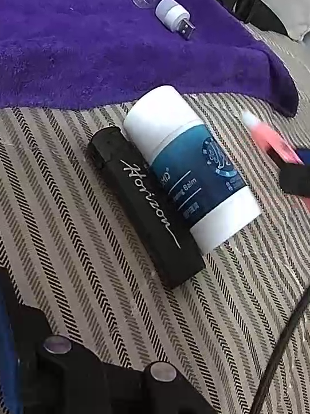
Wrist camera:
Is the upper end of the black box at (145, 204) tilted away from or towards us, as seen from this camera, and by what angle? Away by 12 degrees
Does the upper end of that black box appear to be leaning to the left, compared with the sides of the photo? Yes
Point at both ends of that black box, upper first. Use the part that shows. (99, 131) and (185, 281)
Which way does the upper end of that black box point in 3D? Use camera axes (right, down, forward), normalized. x=-0.52, y=-0.84, z=0.18
